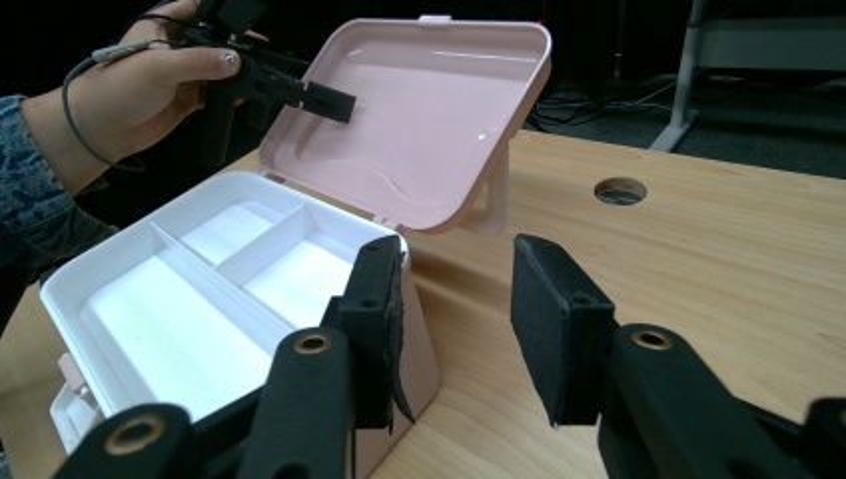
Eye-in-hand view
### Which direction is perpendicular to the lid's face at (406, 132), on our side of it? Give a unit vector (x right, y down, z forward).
(-0.40, -0.40, -0.82)

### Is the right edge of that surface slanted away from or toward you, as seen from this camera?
toward

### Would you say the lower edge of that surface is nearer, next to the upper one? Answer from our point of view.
yes

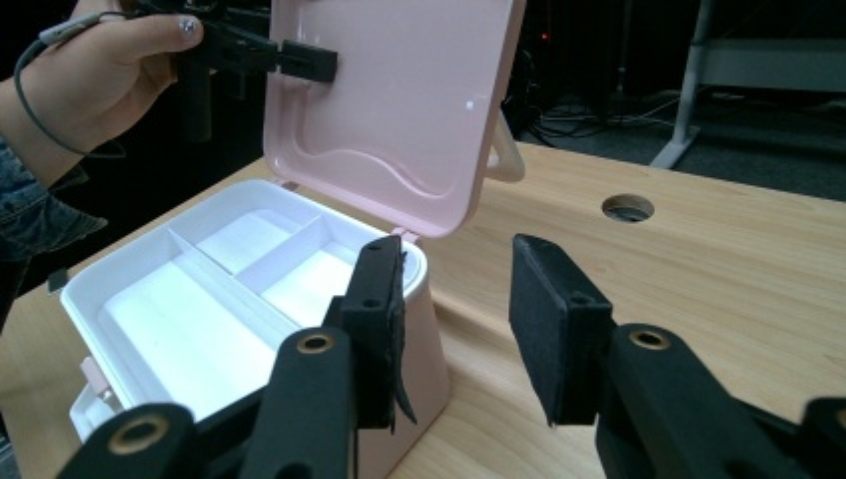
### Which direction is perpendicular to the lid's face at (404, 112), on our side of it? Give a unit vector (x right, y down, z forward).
(-0.62, 0.16, -0.76)

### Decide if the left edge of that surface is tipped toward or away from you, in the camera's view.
away

